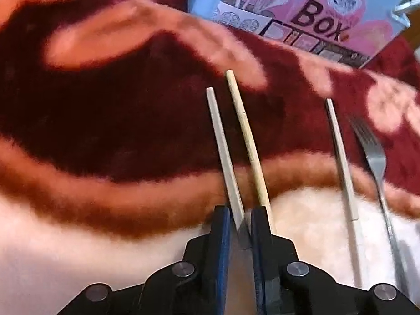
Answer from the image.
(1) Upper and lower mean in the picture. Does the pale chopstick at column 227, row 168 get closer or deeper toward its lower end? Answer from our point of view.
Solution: Closer
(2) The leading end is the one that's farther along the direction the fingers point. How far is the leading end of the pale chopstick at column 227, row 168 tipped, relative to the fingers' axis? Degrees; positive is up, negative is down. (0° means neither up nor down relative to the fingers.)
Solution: 50
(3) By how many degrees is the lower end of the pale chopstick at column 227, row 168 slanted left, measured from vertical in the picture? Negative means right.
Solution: -13
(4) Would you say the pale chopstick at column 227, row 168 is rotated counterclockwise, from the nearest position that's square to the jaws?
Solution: Yes
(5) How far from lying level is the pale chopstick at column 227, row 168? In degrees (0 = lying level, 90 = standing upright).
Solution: 0 degrees
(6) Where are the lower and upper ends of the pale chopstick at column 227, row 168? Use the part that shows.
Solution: column 246, row 249 and column 209, row 87
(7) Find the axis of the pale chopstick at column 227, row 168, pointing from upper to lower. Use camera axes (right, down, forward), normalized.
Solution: x=0.19, y=0.91, z=-0.37
